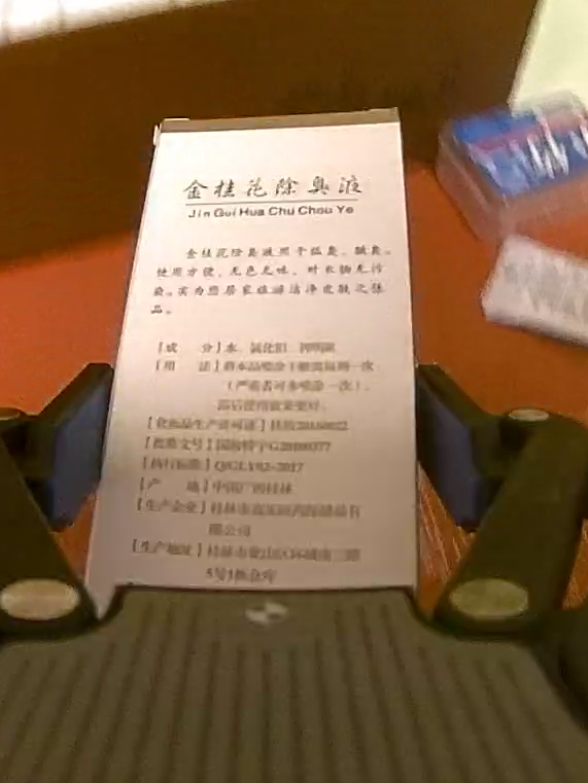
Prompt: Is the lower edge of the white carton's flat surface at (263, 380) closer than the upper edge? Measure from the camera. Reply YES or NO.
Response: YES

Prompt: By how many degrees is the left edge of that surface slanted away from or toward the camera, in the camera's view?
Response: 7° away

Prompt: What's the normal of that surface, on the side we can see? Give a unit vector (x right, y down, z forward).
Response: [-0.08, -0.35, -0.93]

